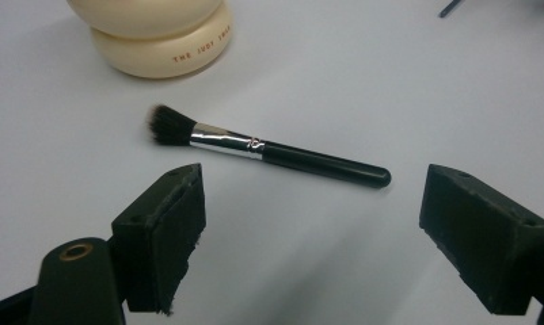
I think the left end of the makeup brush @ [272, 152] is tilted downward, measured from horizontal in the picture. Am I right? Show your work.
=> Ends: left [149, 122]; right [390, 181]
Result: No.
